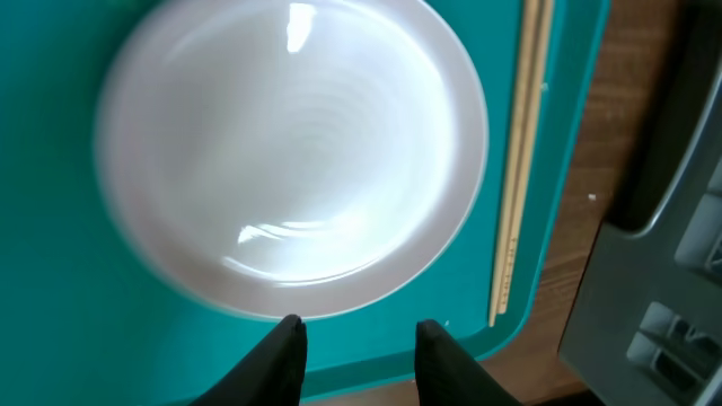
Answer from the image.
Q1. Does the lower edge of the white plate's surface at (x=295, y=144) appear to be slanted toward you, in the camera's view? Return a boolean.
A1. False

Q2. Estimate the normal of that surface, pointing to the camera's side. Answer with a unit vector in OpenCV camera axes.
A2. [0.23, 0.45, -0.86]

